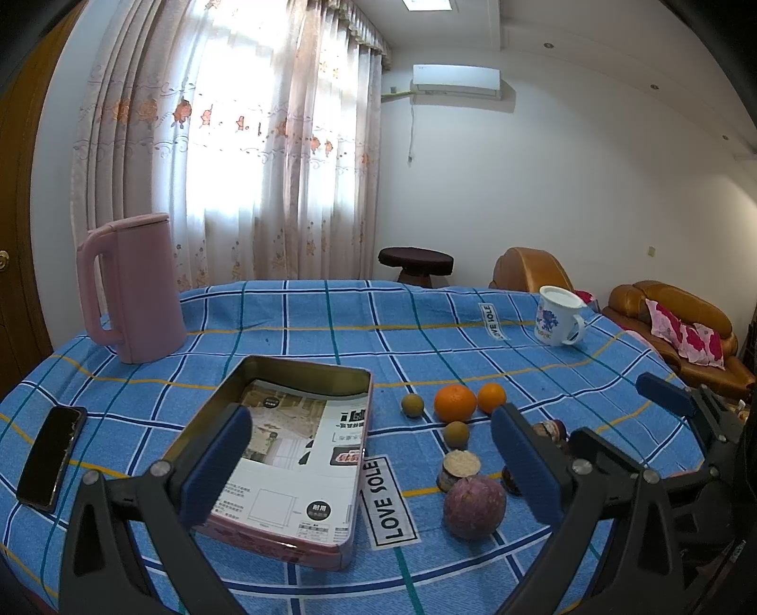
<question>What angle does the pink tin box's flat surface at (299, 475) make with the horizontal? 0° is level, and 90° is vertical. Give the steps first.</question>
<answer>Normal (right, down, forward): x=0.07, y=-0.93, z=-0.35
Up: x=0.08, y=-0.93, z=-0.35
Result: 1 deg</answer>
